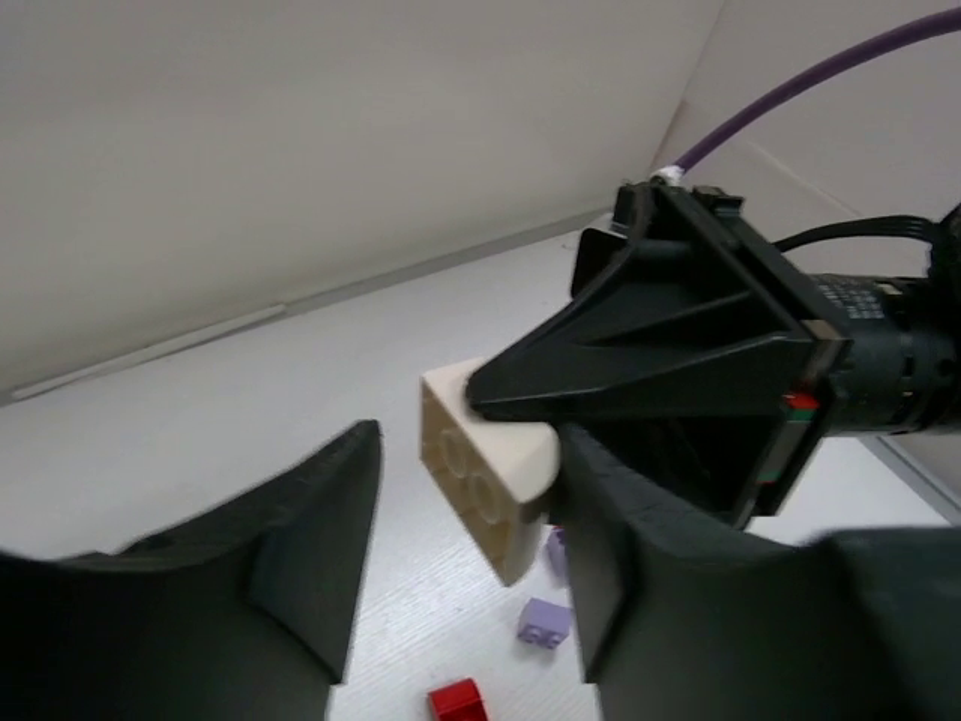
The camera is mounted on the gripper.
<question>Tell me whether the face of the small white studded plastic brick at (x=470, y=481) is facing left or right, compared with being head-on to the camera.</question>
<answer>Left</answer>
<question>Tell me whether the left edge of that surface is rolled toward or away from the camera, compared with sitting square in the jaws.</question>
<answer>Away</answer>
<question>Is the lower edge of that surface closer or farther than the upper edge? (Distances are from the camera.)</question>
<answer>Farther</answer>
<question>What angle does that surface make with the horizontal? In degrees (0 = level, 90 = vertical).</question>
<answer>86 deg</answer>
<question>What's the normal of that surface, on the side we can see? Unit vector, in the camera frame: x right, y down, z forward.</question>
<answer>[-0.83, 0.25, -0.50]</answer>
